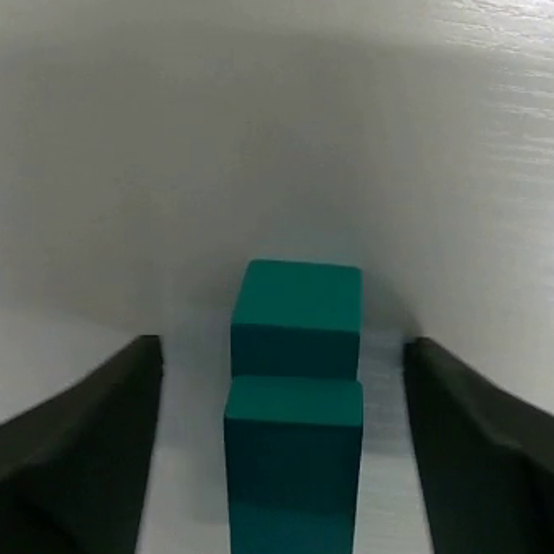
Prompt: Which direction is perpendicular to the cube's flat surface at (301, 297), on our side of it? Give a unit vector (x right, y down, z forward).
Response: (0.02, -0.87, -0.50)

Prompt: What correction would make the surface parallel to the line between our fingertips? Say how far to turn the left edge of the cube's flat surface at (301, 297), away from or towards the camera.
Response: Turn it 2 degrees away from the camera

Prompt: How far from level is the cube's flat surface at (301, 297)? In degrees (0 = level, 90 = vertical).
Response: 90 degrees

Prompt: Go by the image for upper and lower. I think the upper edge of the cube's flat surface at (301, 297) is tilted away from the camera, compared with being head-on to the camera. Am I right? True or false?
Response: True

